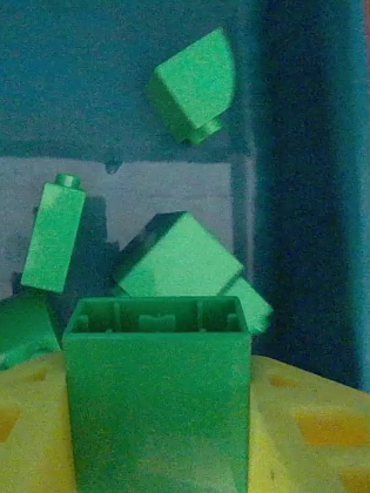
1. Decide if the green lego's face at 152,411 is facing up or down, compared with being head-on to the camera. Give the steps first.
Normal (right, down, forward): [-0.02, 0.26, -0.97]
Result: down
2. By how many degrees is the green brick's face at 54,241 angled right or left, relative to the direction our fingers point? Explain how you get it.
Normal (right, down, forward): [0.23, 0.00, -0.97]
Fingers: [-0.04, -0.52, 0.85]
Result: 12 degrees right
